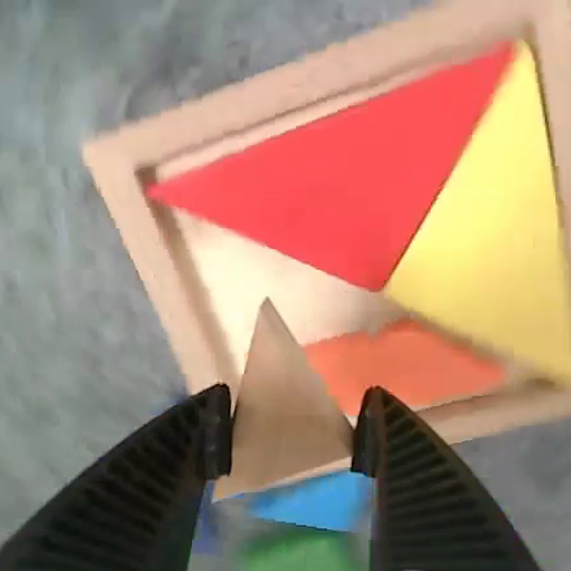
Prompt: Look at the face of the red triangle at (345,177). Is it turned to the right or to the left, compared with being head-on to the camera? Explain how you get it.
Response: Normal (right, down, forward): x=0.07, y=0.39, z=-0.92
Result: right

